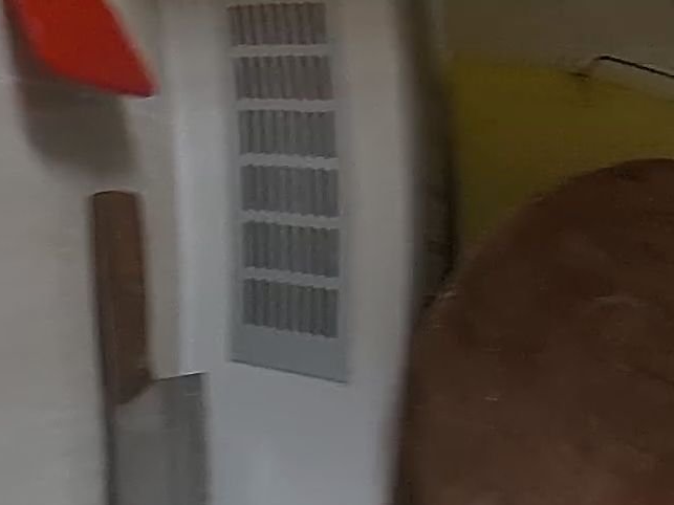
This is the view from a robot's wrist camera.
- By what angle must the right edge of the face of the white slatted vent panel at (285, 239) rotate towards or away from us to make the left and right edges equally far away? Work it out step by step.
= Normal (right, down, forward): x=-0.27, y=-0.05, z=-0.96
Result: Turn it away from us by 20°
